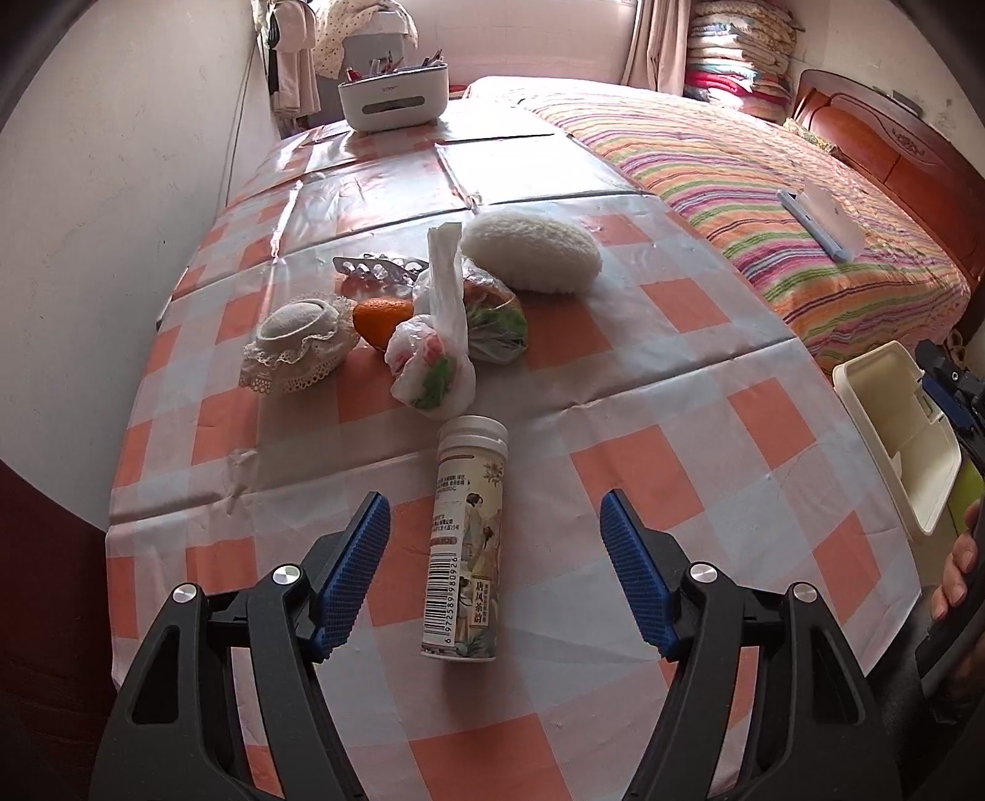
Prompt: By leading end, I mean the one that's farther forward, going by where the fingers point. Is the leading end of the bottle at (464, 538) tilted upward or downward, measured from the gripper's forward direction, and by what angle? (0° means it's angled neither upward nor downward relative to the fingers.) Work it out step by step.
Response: Ends: upper (475, 415); lower (455, 660)
Axis, lower to upper (right, down, forward): (0.05, -0.82, 0.56)
Fingers: (-0.01, -0.25, 0.97)
Result: Upward by 41 degrees

